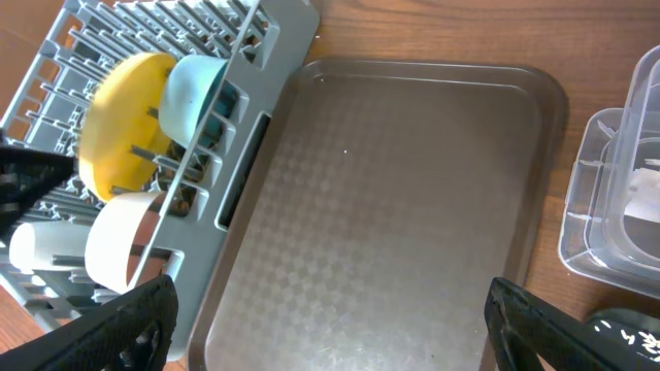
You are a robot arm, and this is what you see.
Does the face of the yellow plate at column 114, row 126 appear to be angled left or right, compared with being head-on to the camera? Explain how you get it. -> Normal (right, down, forward): x=0.91, y=0.39, z=-0.17
Result: Right.
